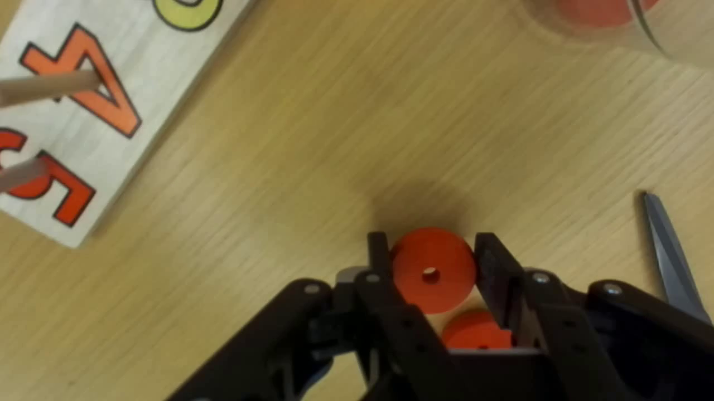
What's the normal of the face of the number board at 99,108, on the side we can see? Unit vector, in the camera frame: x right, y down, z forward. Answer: (0.03, 0.40, -0.92)
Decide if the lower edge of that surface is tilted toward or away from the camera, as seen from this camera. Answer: away
